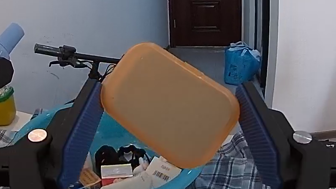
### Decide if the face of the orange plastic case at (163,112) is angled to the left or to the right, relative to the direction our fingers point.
left

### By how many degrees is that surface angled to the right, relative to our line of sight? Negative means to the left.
-12

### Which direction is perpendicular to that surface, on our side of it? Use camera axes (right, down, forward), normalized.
x=-0.20, y=-0.10, z=-0.98

